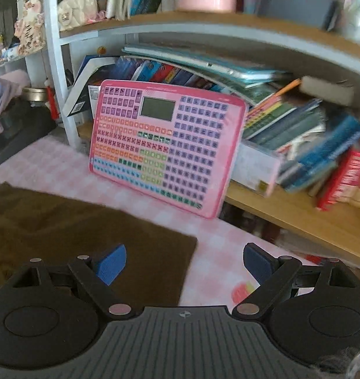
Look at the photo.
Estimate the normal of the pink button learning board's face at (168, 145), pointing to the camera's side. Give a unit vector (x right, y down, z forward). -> x=-0.42, y=0.22, z=-0.88
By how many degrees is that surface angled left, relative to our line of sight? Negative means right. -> 28
